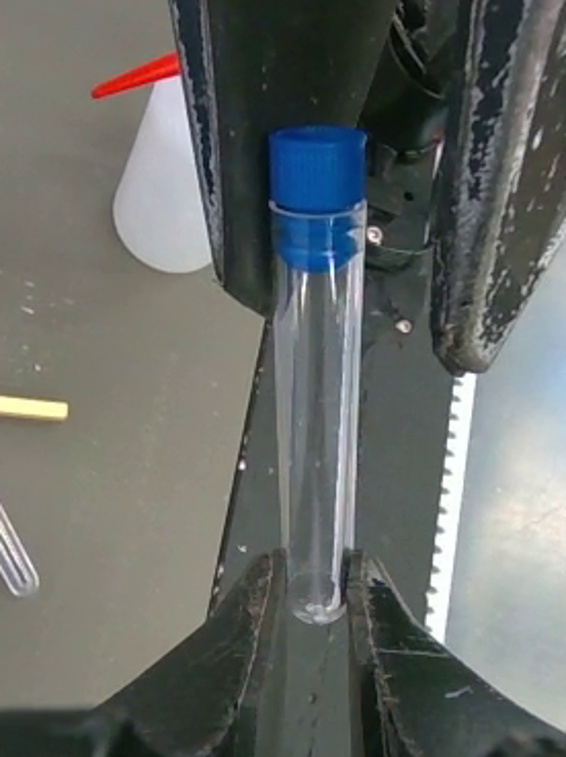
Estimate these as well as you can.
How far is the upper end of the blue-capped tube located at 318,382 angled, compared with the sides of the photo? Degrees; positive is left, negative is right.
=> 0
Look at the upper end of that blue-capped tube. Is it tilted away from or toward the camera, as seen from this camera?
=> toward
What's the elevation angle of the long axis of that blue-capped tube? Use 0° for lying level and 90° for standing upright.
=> 44°
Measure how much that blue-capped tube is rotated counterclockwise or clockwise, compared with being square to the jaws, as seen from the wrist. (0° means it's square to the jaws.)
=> clockwise by 1°
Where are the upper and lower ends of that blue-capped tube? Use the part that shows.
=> 318,126 and 318,624
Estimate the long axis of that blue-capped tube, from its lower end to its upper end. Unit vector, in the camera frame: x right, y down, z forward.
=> x=-0.03, y=-0.86, z=-0.50
